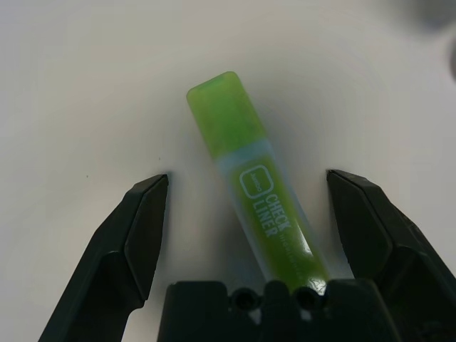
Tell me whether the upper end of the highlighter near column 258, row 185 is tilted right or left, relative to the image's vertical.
Left.
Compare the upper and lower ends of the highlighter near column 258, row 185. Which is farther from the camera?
Upper.
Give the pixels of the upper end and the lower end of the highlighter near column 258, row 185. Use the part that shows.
column 209, row 79 and column 310, row 298
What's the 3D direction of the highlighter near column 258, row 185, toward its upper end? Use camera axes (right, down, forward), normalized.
x=-0.39, y=-0.89, z=0.22
